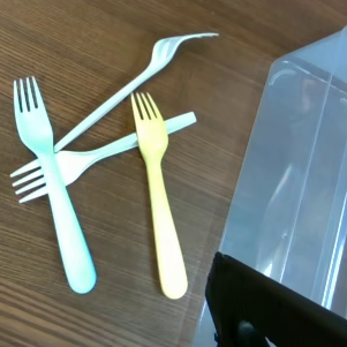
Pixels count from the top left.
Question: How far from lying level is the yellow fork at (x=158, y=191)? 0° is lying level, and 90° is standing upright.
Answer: 1°.

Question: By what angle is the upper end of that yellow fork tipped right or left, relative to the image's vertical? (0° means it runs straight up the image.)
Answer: Left by 8°.

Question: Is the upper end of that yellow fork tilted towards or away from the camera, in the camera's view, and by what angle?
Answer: Towards by 5°.

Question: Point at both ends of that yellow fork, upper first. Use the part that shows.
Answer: (x=144, y=92) and (x=174, y=299)

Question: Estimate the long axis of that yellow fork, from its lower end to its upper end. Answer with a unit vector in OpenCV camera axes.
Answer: (-0.12, -0.99, -0.05)

